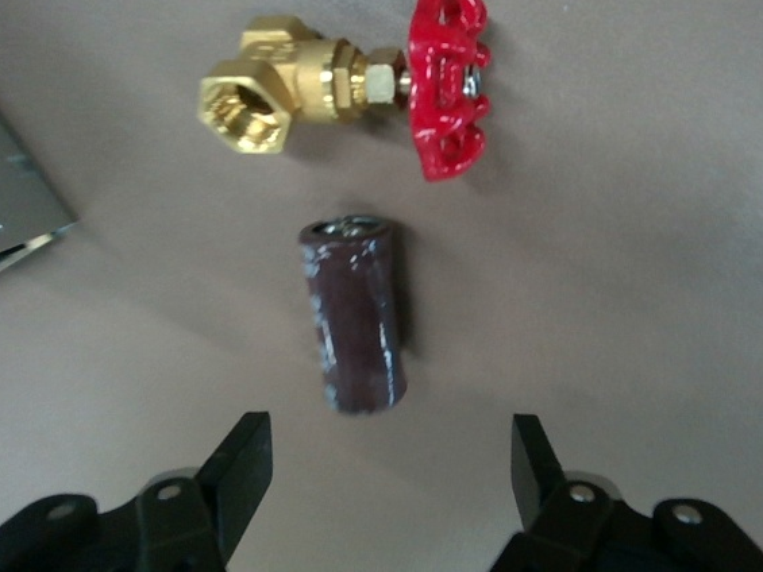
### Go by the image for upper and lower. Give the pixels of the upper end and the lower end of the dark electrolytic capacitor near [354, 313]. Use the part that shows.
[342, 216] and [367, 413]

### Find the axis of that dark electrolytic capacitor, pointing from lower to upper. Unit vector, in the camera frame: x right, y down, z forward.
(-0.10, -0.93, -0.36)

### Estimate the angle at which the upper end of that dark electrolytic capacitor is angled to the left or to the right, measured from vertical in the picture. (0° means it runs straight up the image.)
7 deg left

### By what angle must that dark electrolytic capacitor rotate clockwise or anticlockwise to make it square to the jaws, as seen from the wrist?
turn it 3 deg clockwise

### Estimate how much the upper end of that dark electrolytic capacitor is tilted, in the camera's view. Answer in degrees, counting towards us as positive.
24

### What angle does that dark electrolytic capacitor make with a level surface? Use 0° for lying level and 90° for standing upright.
2 deg

